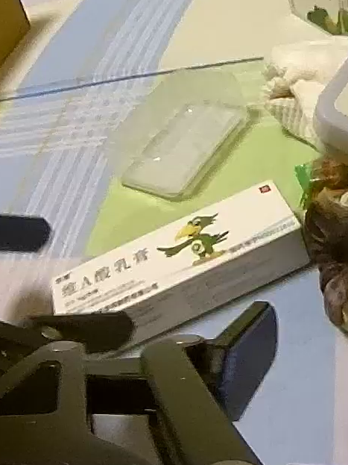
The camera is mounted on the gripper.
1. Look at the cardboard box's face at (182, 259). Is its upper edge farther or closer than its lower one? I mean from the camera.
farther
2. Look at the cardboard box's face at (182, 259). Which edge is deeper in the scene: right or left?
left
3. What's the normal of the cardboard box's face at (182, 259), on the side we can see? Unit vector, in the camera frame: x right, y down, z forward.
(-0.34, -0.64, -0.69)
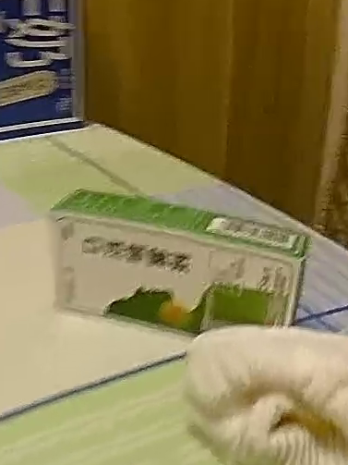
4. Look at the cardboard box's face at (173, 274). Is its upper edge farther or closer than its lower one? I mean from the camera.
closer
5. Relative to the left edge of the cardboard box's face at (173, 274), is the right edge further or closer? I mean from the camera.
closer
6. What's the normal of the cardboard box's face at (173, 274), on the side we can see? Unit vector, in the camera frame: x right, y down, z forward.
(-0.28, 0.36, -0.89)
